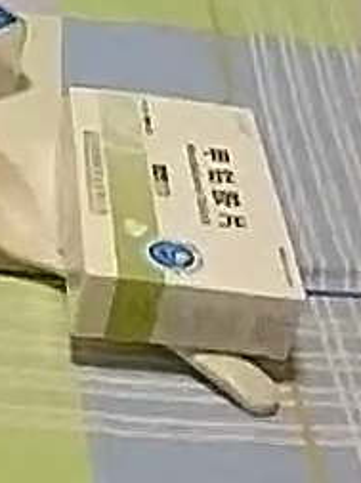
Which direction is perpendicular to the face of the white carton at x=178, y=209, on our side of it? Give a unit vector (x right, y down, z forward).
(0.22, -0.81, -0.54)
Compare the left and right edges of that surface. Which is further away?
Right
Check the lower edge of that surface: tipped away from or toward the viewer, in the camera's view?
Toward
